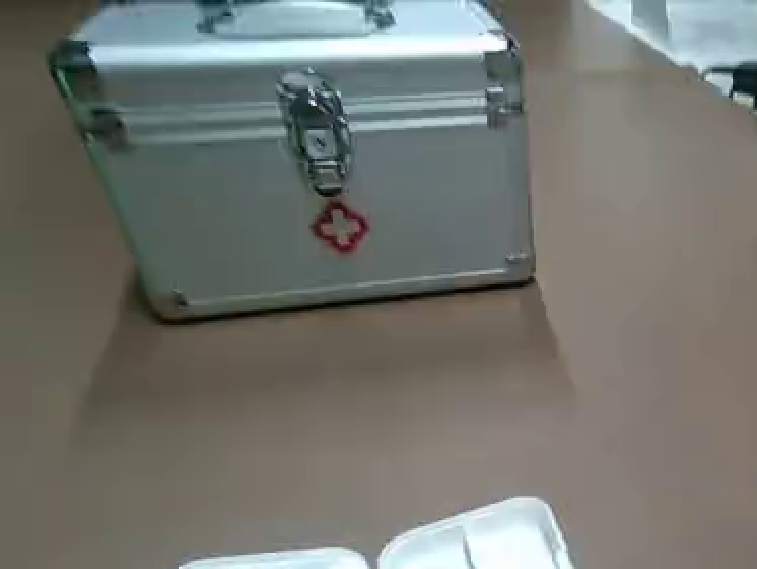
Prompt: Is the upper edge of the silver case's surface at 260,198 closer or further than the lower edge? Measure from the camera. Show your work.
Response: Normal (right, down, forward): (0.03, 0.41, -0.91)
Result: Closer.

